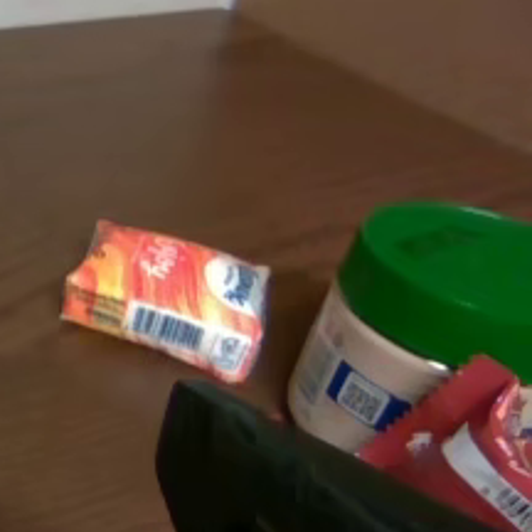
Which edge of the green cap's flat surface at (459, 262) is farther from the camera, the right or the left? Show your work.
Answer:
Normal (right, down, forward): x=0.25, y=-0.80, z=-0.55
Result: the right edge
